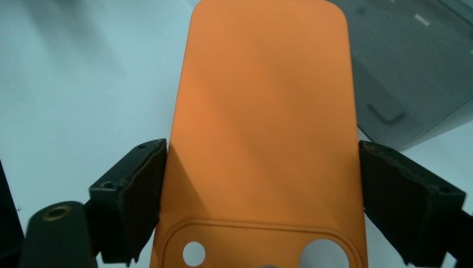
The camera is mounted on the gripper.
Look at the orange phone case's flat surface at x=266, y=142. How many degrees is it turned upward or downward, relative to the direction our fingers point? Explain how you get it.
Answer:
Normal (right, down, forward): (-0.02, -0.32, -0.95)
Fingers: (-0.01, -0.31, 0.95)
Result: upward by 37 degrees
